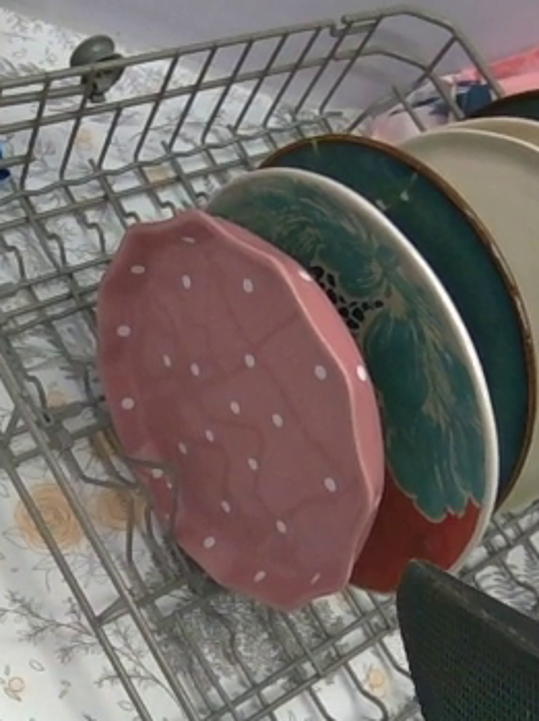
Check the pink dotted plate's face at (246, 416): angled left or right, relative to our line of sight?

Left.

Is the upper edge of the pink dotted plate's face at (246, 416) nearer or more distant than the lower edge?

Nearer.

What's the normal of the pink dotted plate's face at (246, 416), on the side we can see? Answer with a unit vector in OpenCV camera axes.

(-0.75, 0.27, -0.61)

